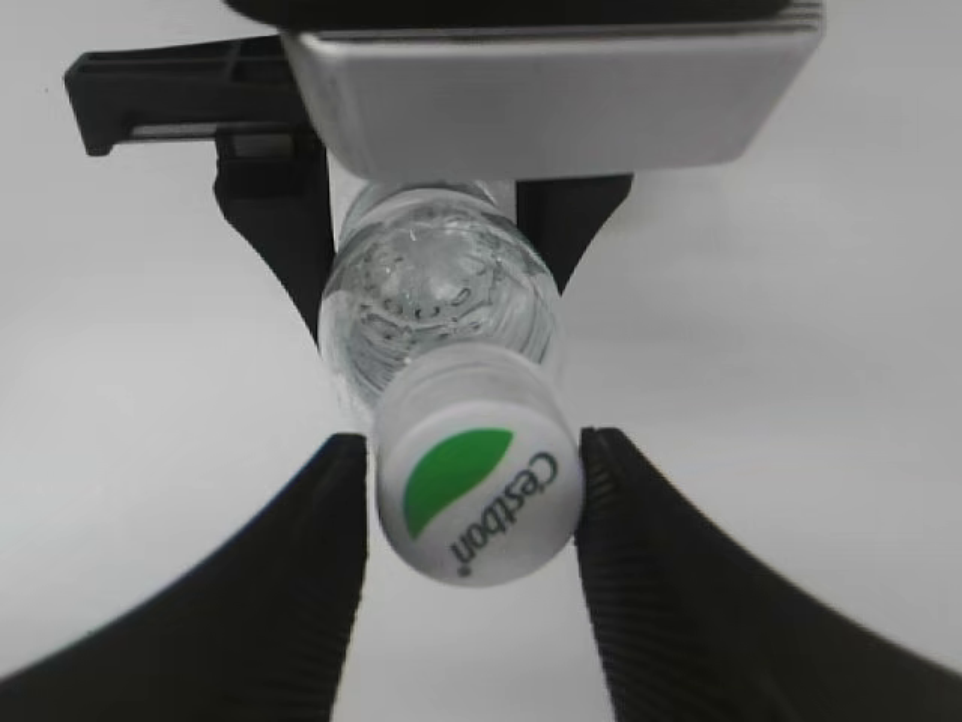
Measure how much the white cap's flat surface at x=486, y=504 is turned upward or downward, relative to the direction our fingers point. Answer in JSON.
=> {"direction": "up", "degrees": 7}
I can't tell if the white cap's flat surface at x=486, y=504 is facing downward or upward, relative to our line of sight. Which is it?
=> Down.
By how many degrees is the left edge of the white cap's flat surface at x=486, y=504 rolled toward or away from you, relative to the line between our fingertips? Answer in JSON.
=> {"direction": "toward", "degrees": 5}
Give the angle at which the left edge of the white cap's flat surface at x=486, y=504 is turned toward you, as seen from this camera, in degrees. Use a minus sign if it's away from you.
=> 8
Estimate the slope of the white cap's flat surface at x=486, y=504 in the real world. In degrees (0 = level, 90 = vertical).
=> 1 degree.
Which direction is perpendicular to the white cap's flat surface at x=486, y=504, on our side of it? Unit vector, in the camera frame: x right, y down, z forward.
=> (0.11, 0.33, -0.94)
